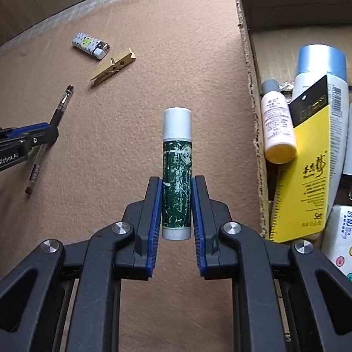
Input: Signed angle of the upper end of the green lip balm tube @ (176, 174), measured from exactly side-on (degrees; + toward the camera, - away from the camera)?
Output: 0
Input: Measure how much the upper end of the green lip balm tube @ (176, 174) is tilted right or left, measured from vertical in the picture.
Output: 1 deg right
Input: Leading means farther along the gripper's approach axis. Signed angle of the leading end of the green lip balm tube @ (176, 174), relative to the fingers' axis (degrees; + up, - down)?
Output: 62
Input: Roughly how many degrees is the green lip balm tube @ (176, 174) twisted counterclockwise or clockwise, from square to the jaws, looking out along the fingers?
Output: 1 deg clockwise
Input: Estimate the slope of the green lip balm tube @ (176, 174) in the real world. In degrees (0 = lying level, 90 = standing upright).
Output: 10 deg
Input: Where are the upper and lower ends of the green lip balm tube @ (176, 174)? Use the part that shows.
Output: (177, 107) and (175, 240)
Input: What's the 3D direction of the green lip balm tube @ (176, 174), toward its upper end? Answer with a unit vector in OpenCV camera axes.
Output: [0.01, -1.00, 0.00]
